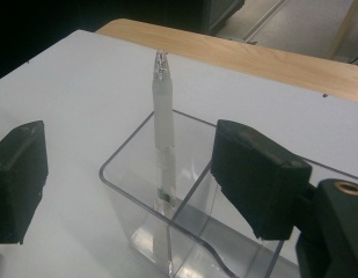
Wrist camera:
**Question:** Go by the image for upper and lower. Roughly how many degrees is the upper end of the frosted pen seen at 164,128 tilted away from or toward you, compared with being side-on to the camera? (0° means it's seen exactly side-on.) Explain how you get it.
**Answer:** Ends: upper 160,50; lower 167,205
Axis, lower to upper (right, down, forward): (-0.02, -0.95, -0.30)
Result: 16 degrees toward

